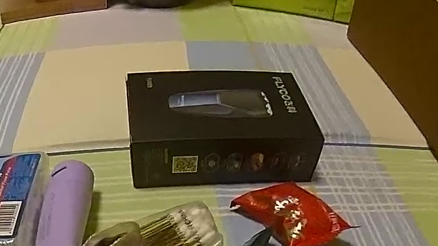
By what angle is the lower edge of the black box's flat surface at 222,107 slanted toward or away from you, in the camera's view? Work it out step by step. Normal (right, down, forward): x=0.11, y=-0.74, z=-0.66
Result: 51 degrees toward me
